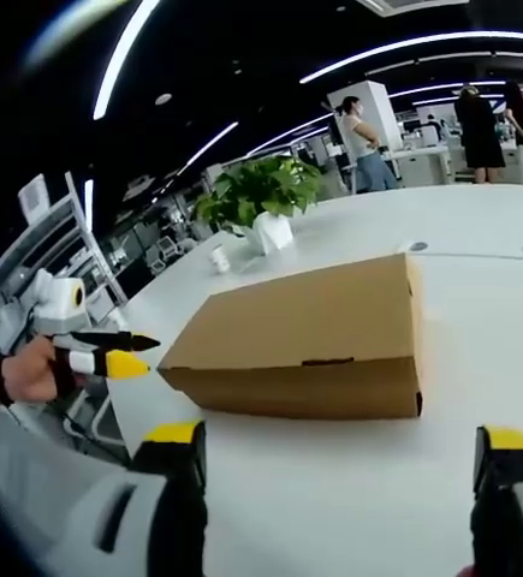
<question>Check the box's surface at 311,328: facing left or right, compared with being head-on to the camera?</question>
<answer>left</answer>
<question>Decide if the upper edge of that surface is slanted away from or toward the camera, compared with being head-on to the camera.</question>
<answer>away</answer>
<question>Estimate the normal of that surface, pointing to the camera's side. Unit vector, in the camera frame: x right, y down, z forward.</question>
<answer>(-0.45, -0.81, -0.38)</answer>
